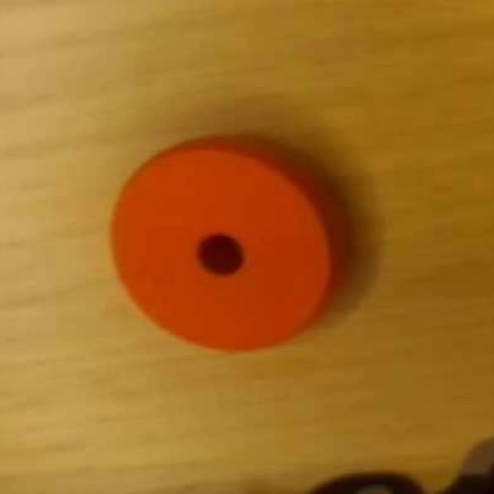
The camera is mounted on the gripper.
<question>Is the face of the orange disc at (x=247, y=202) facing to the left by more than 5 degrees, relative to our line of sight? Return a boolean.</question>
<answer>true</answer>
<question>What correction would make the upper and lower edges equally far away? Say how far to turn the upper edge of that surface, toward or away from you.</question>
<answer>turn it 14 degrees away from me</answer>
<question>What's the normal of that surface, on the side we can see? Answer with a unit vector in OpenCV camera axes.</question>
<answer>x=-0.36, y=0.27, z=-0.89</answer>
